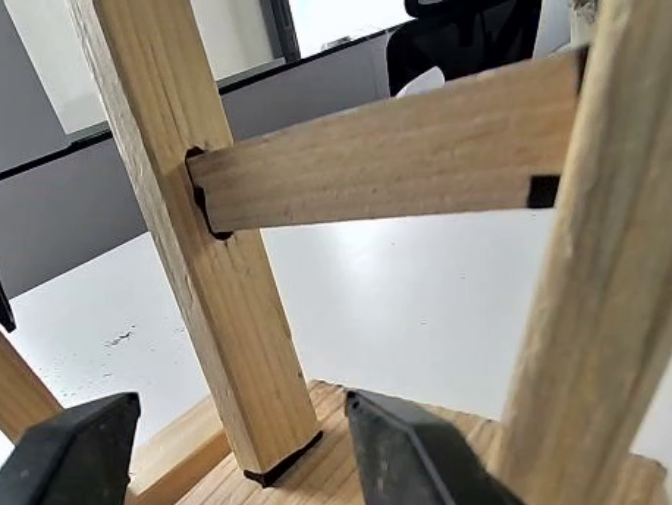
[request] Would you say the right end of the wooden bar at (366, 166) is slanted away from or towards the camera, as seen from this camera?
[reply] towards the camera
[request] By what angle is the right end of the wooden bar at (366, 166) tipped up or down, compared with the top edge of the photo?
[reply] 10° up
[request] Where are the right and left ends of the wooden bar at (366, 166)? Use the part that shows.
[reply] (579, 127) and (195, 197)
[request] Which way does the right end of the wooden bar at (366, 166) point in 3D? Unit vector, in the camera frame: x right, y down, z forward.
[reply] (0.75, 0.01, -0.66)
